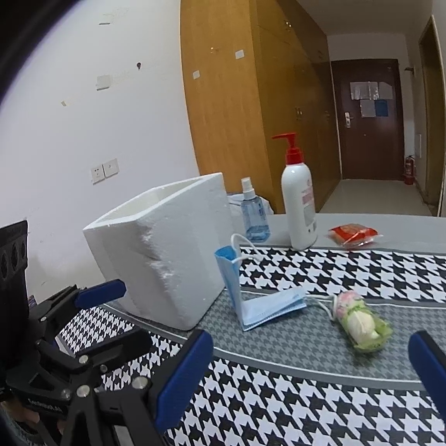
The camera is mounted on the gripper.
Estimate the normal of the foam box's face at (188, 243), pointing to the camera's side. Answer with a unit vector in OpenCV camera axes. (0.81, -0.04, -0.58)
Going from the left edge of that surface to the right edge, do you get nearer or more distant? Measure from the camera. more distant
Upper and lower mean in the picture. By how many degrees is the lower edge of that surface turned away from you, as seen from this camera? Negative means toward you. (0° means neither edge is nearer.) 0
